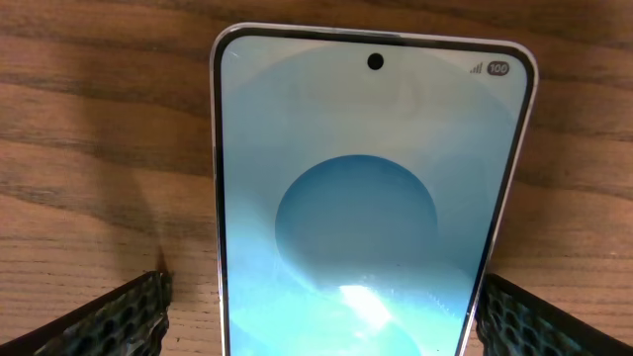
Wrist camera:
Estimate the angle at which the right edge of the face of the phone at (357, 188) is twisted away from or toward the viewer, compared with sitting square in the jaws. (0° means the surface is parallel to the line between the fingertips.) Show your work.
Normal (right, down, forward): (0.00, 0.30, -0.95)
Line between the fingertips: (1.00, 0.01, -0.01)
Result: Away from the viewer by 1°

